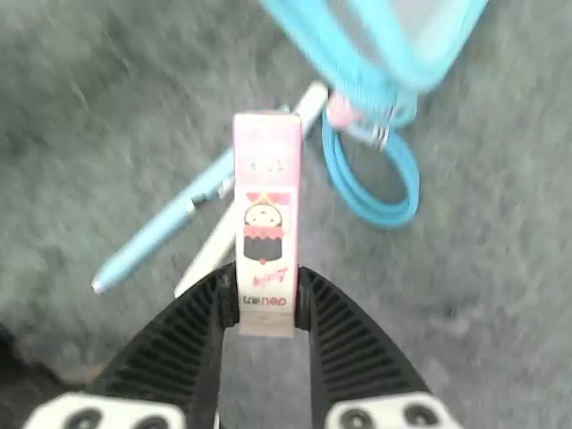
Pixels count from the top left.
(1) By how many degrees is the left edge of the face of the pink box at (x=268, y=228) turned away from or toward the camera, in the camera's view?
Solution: Away from the camera by 3 deg.
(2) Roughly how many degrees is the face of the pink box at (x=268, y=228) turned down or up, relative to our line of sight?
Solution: Down by 21 deg.
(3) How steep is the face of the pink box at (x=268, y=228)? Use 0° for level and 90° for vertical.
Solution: 12 deg.
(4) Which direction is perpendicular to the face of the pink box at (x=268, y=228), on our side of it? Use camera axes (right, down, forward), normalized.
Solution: x=-0.01, y=0.33, z=-0.95
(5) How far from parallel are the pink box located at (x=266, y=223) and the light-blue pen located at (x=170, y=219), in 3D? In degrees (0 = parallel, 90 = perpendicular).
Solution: 48 deg.
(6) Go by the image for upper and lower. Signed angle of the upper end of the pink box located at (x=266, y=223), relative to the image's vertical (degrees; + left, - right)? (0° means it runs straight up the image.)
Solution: 1
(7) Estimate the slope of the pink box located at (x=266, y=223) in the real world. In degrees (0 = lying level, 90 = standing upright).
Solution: 9 deg.
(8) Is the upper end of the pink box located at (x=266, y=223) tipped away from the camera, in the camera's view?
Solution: Nope.
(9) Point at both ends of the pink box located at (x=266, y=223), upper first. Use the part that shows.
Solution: (x=264, y=112) and (x=269, y=336)
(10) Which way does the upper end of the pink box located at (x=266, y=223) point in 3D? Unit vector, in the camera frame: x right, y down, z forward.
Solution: x=-0.01, y=-0.94, z=-0.33
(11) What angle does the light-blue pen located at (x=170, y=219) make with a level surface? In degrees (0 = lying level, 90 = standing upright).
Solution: 3 deg.
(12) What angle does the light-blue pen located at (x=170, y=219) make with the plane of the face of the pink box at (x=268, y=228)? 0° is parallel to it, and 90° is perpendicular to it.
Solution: 9 deg.
